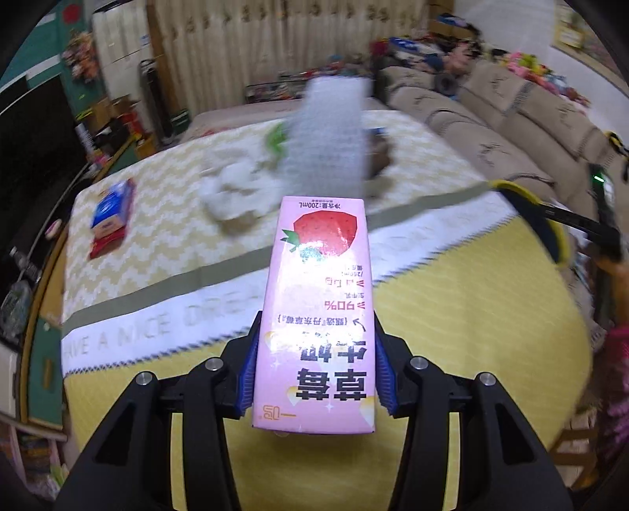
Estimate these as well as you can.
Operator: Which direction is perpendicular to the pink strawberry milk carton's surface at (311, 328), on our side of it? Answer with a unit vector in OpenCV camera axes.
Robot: (0.02, -0.54, -0.84)
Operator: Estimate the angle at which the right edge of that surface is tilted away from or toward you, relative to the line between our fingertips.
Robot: 0 degrees
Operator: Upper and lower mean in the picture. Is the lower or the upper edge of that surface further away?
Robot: The upper edge
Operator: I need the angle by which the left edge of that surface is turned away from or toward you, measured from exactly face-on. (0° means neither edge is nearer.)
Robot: Toward me by 1 degree
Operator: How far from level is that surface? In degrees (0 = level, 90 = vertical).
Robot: 3 degrees
